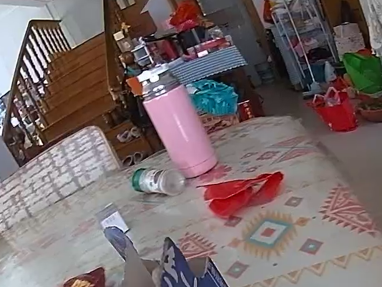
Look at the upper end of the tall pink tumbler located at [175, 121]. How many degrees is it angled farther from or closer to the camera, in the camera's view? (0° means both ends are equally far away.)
8 degrees closer.
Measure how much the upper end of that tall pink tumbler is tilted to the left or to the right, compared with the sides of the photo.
27 degrees left.
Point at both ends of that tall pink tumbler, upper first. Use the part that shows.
[149, 70] and [201, 174]
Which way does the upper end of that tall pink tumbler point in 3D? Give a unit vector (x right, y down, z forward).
x=-0.42, y=-0.88, z=-0.20
